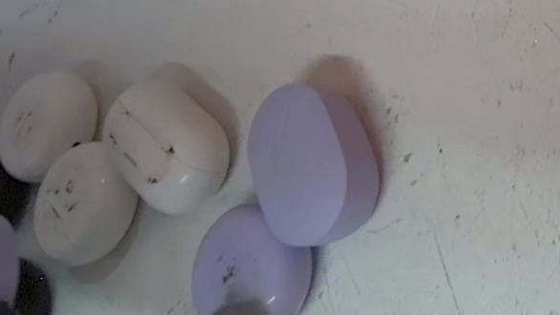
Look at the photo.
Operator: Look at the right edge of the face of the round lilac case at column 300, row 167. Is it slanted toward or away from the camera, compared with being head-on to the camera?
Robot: toward
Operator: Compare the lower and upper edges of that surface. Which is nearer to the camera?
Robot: lower
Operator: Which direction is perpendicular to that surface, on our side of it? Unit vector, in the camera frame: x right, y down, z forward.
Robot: x=-0.71, y=-0.13, z=-0.70
